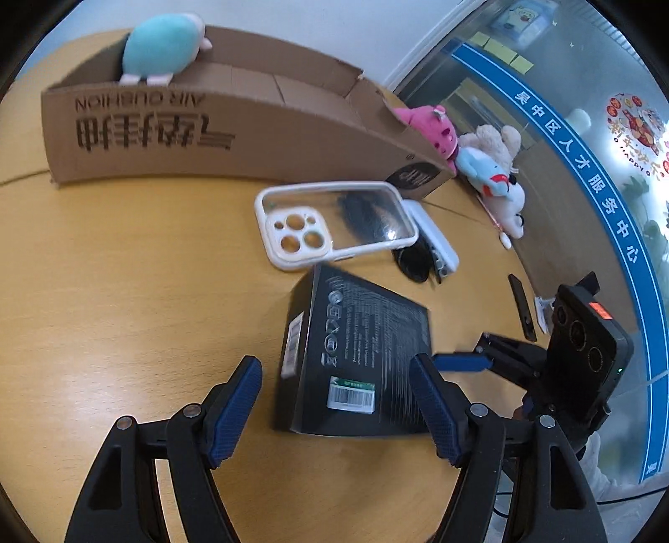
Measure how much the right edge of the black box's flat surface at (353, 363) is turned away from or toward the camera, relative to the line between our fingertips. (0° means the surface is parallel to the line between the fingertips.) 29° away
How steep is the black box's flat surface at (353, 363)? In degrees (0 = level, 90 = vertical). 2°
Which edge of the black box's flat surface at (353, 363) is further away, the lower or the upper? upper
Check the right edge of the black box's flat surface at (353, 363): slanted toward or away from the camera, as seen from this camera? away
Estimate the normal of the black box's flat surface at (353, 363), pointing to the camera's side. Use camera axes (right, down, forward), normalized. (0.50, -0.43, -0.76)
